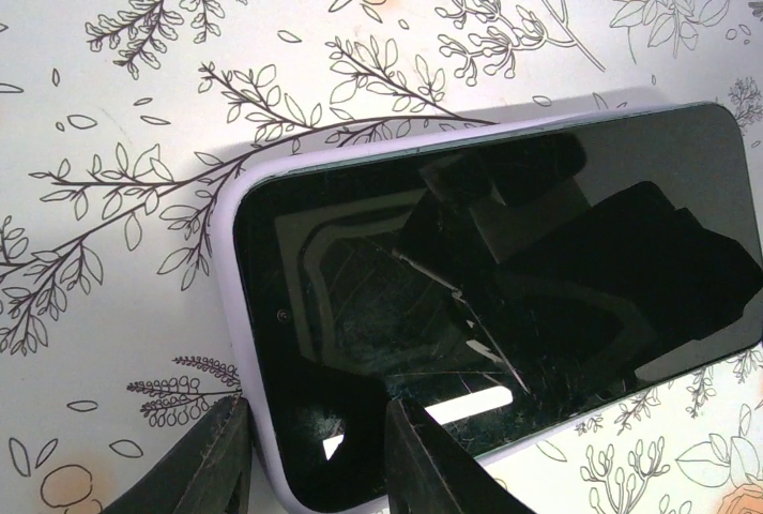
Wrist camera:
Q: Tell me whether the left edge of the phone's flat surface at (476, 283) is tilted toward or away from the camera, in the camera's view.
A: Toward
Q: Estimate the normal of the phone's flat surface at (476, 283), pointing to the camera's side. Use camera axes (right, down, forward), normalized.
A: [0.46, -0.02, -0.89]
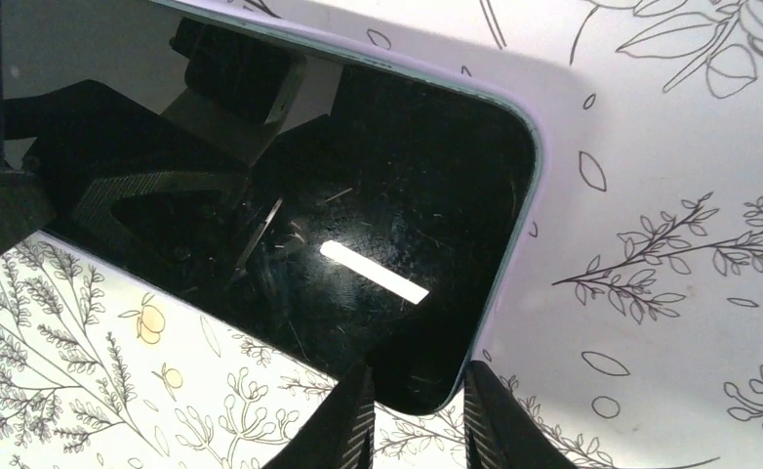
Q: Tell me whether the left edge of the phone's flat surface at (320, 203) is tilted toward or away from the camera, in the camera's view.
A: Away
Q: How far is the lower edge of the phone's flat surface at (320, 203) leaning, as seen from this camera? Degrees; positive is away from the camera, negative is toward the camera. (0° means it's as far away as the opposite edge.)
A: 7
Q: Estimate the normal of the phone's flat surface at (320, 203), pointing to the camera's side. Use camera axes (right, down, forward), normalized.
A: [-0.32, 0.17, -0.93]
